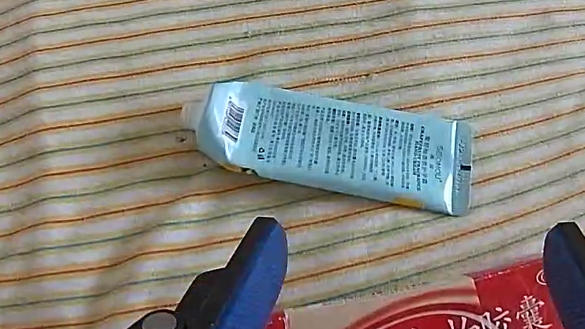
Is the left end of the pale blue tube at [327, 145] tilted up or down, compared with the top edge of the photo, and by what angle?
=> up by 13°
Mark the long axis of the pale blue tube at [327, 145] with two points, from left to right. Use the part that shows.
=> [182, 109] and [474, 177]
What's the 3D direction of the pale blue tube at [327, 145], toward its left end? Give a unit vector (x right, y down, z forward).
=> x=-0.97, y=-0.22, z=-0.06
